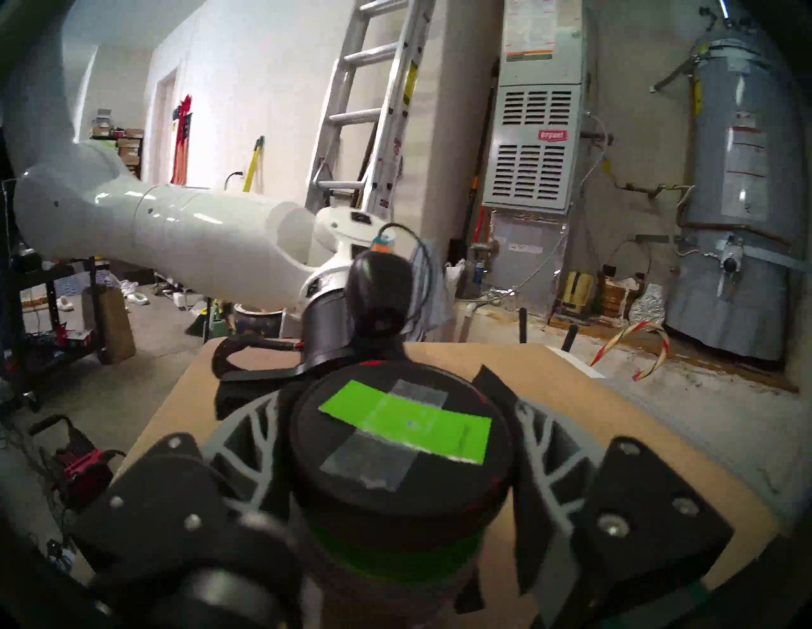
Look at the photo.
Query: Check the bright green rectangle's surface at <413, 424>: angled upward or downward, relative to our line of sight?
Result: up
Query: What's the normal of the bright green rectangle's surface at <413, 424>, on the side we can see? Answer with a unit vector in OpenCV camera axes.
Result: [0.08, -0.91, -0.40]
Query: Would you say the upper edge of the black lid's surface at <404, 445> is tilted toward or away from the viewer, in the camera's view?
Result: away
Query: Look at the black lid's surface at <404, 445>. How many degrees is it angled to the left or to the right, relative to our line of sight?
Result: right by 6°
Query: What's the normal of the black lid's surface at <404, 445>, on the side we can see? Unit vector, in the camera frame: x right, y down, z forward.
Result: [0.08, -0.91, -0.40]
